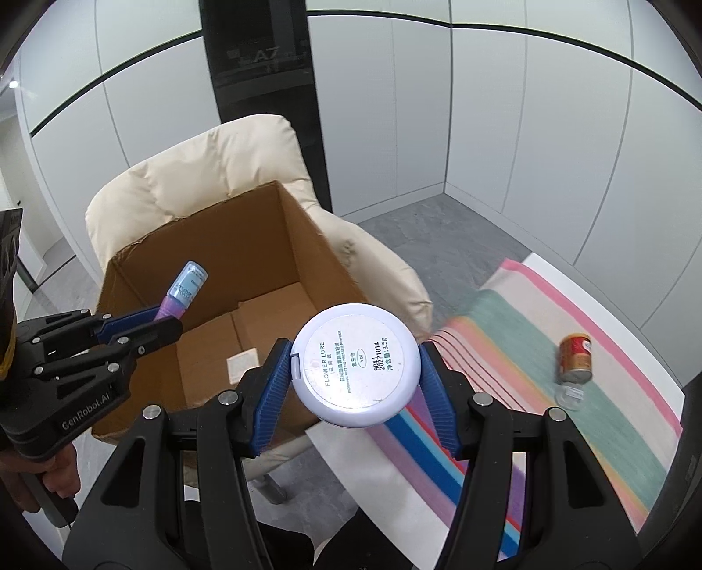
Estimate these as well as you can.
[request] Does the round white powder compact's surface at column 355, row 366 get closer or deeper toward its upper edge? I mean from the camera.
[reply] Deeper.
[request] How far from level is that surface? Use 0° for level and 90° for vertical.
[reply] 10°.
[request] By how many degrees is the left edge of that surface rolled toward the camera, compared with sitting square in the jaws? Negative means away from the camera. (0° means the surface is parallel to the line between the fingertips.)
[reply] 0
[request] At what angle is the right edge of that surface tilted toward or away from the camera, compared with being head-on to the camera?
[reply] 1° away from the camera.
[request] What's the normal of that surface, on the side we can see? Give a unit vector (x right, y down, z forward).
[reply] (0.00, -0.54, -0.84)
